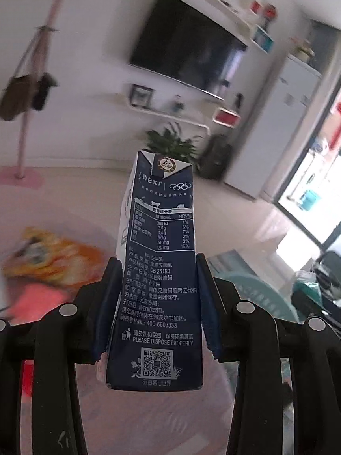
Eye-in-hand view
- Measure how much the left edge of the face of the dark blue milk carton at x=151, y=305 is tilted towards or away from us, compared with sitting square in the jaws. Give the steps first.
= Normal (right, down, forward): x=0.28, y=-0.56, z=-0.78
Line between the fingertips: x=1.00, y=0.00, z=0.07
Result: Towards us by 13°
